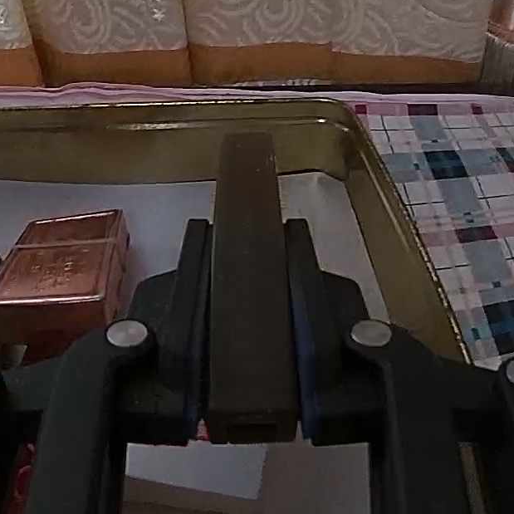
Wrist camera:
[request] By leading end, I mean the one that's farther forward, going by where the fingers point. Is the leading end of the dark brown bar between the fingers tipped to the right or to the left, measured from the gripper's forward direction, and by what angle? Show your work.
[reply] Ends: upper <245, 132>; lower <250, 443>
Axis, lower to upper (right, down, forward): [-0.03, -0.71, 0.70]
Fingers: [-0.03, -0.53, 0.85]
Result: 0 degrees.
